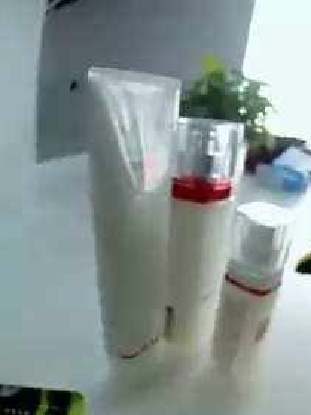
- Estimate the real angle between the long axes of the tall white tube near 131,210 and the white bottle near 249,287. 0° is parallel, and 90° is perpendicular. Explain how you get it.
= Ends: upper 137,67; lower 134,358
Axis, lower to upper (right, down, forward): x=0.03, y=-0.97, z=-0.26
Other ends: upper 269,204; lower 228,371
Other axis, lower to upper: x=0.07, y=-0.97, z=-0.22
Result: 3 degrees
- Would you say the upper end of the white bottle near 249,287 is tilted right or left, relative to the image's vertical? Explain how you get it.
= Ends: upper 269,204; lower 228,371
Result: Right
